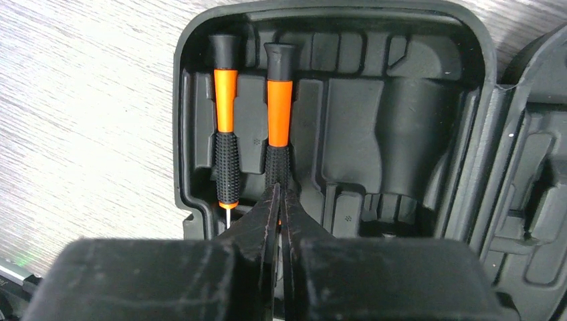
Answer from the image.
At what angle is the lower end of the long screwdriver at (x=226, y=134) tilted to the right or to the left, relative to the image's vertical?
2 deg right.
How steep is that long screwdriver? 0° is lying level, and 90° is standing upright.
1 deg.
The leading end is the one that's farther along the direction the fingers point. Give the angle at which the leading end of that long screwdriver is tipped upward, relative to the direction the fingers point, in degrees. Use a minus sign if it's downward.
60
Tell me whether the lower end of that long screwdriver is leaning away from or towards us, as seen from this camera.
Away.
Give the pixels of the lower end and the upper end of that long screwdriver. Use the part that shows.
(x=229, y=228) and (x=224, y=34)
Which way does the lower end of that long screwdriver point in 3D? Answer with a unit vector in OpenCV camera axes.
x=-0.04, y=0.94, z=0.34
